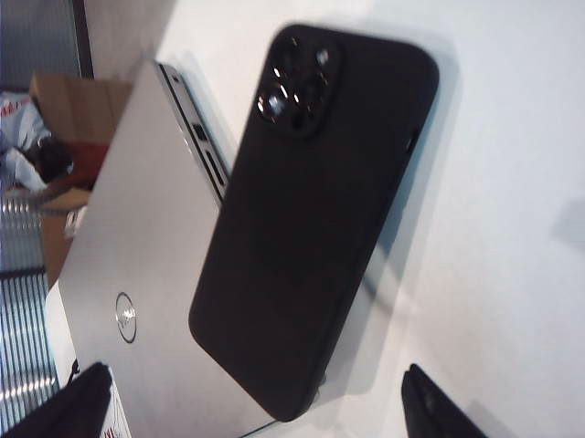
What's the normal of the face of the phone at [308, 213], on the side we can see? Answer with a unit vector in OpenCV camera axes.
[-0.61, 0.01, -0.79]

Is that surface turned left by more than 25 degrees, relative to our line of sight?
yes

